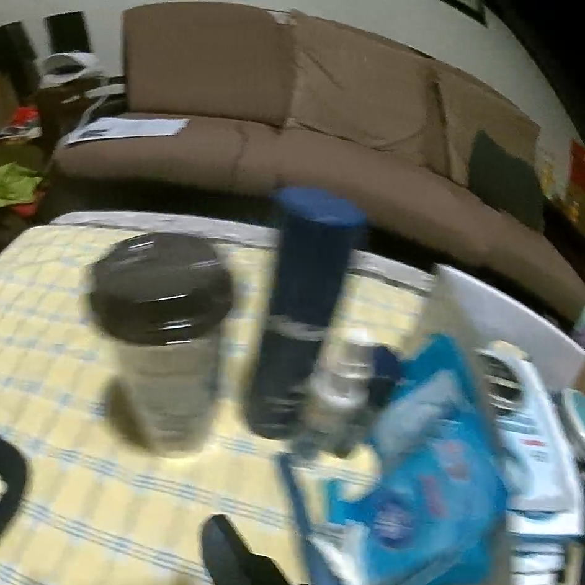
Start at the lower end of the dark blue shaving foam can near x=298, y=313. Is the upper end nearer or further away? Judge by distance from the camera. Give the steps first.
Ends: upper x=325, y=191; lower x=256, y=433
Axis, lower to upper (right, down, forward): [0.24, -0.82, -0.51]
Result: Nearer.
